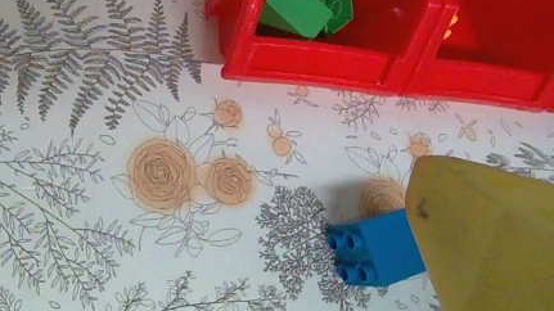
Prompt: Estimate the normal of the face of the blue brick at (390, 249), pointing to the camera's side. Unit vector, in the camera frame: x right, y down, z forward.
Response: [0.46, -0.19, -0.87]

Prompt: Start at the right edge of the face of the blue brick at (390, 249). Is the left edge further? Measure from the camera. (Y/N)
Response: N

